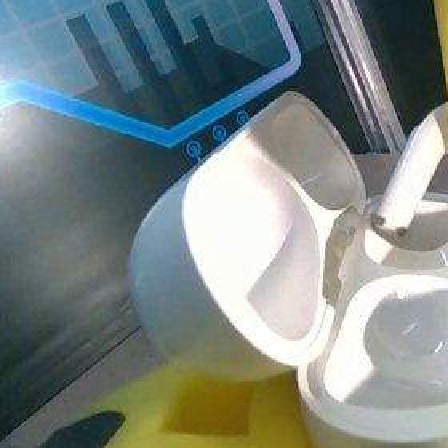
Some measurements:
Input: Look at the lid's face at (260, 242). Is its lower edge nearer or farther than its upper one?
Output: nearer
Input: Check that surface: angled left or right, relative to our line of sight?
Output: right
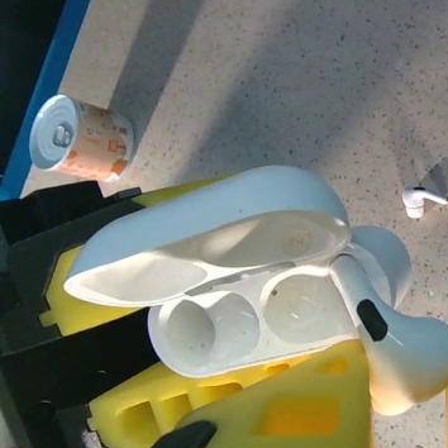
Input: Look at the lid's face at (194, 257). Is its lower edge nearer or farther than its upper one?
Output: farther
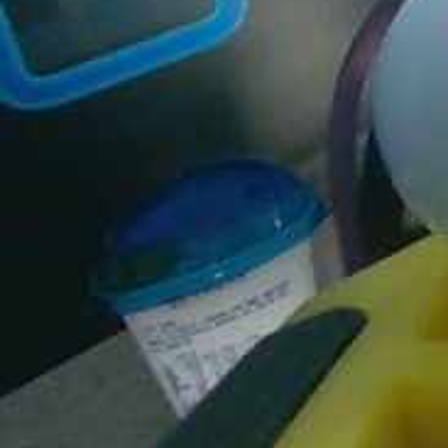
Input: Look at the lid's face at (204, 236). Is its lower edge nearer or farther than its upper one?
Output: nearer
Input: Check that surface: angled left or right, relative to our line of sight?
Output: left
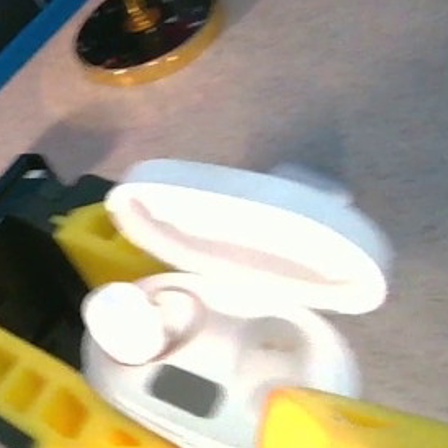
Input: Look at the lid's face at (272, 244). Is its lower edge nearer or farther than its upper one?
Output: farther
